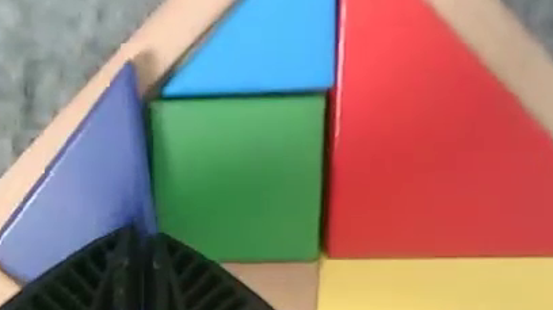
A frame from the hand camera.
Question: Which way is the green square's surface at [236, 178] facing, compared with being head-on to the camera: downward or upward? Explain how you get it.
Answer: Normal (right, down, forward): (0.13, 0.25, -0.96)
Result: downward

